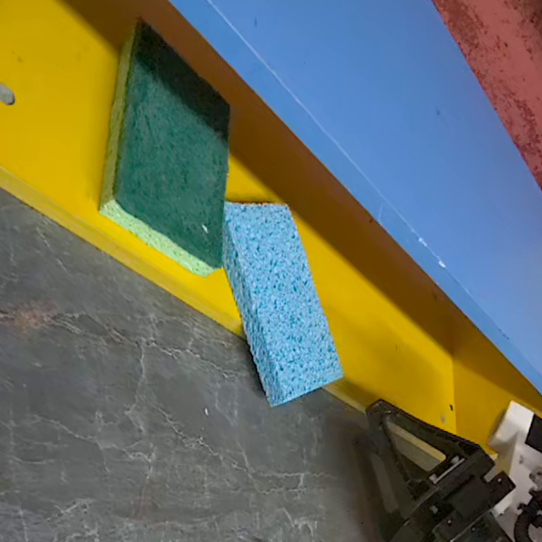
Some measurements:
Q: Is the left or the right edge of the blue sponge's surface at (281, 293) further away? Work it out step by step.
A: Normal (right, down, forward): (0.70, -0.37, -0.61)
Result: Right
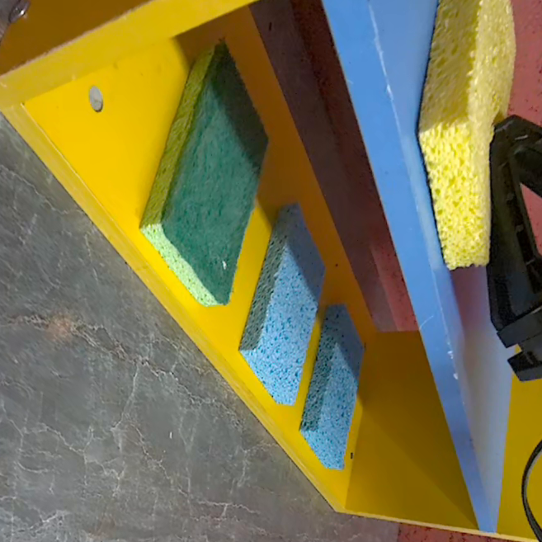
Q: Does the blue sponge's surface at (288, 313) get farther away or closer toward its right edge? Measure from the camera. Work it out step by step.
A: Normal (right, down, forward): (0.90, -0.07, -0.42)
Result: Farther away
